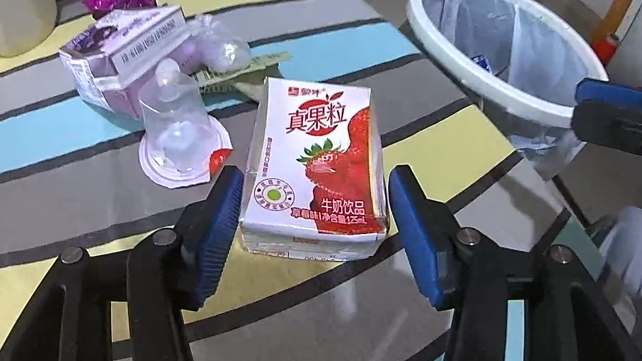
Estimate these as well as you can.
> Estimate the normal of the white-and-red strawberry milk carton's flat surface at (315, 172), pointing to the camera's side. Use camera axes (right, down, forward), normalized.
(0.11, -0.45, -0.88)
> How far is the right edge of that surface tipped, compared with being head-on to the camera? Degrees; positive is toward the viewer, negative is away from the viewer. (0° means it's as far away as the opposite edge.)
-6
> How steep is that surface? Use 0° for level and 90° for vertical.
4°.
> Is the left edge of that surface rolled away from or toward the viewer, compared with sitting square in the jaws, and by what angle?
Toward by 5°.
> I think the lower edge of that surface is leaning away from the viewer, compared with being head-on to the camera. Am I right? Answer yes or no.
No.
